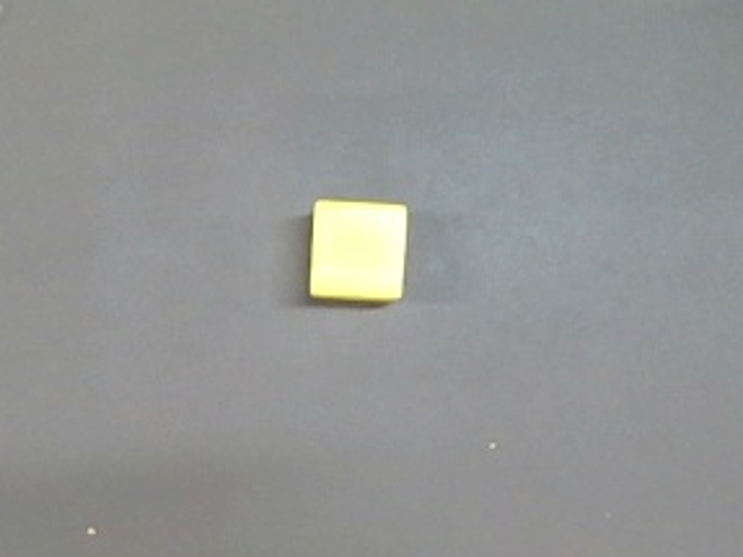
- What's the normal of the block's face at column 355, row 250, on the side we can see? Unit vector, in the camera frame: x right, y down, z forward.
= x=0.05, y=-0.05, z=-1.00
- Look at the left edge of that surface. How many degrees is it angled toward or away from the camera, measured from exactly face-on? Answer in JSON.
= {"direction": "toward", "degrees": 2}
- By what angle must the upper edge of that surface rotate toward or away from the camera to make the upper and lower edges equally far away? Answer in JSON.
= {"turn": "toward", "degrees": 5}
